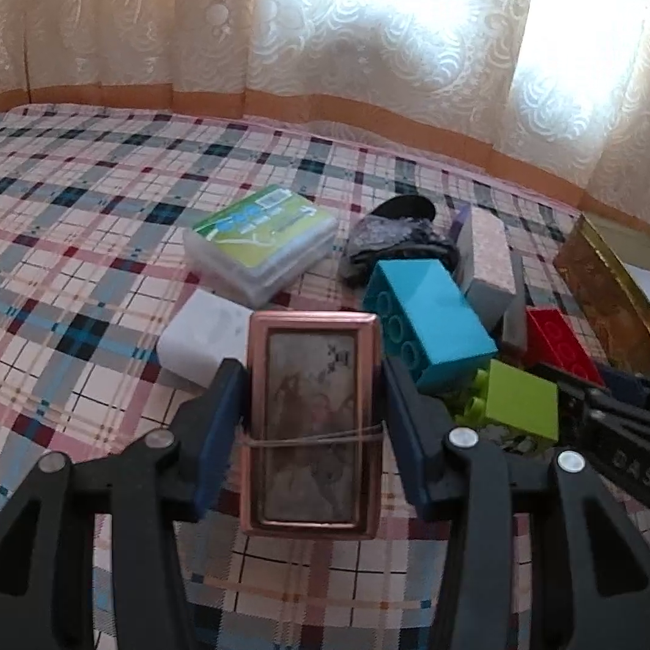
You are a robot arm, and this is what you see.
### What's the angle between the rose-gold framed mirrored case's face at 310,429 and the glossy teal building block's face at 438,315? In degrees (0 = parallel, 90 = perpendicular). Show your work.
Normal (right, down, forward): [0.02, -0.21, -0.98]
Other normal: [0.20, -0.63, -0.75]
Result: 29 deg.

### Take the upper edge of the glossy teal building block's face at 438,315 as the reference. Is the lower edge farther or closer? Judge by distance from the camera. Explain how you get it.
Normal (right, down, forward): [0.20, -0.63, -0.75]
Result: Closer.

